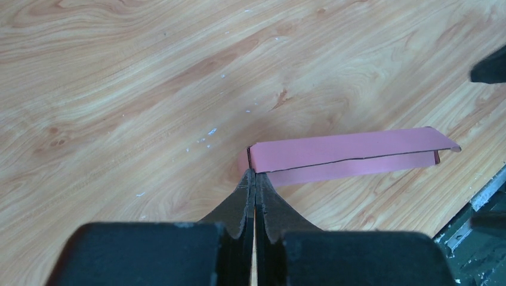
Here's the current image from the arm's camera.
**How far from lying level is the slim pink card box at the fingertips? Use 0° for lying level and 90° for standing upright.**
1 degree

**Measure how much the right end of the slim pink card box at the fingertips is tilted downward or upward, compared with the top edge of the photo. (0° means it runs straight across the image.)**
Up by 6 degrees

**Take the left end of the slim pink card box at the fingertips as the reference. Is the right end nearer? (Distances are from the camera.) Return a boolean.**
False

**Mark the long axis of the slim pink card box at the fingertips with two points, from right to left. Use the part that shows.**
<459, 144> and <238, 166>

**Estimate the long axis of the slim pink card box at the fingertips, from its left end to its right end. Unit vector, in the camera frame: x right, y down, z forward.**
(0.98, -0.08, 0.19)

